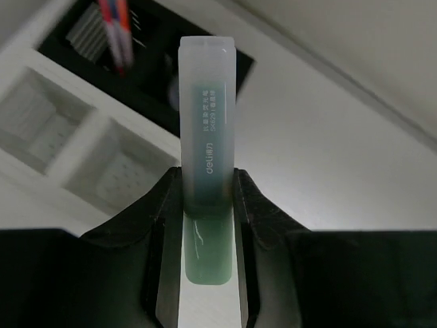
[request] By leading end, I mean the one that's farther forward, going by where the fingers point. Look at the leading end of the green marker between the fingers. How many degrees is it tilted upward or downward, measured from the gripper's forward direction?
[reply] Upward by 56 degrees
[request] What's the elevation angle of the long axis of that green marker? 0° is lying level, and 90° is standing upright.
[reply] 29 degrees
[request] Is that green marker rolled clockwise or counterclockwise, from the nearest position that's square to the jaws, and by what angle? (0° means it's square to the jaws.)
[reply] 0 degrees
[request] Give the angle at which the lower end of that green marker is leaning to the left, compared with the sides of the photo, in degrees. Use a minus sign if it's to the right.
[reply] -1
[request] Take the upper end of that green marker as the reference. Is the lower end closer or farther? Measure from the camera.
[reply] Farther
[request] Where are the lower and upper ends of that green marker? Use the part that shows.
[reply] (211, 284) and (205, 36)
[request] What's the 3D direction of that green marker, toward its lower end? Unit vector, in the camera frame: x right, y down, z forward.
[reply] x=0.01, y=0.93, z=0.36
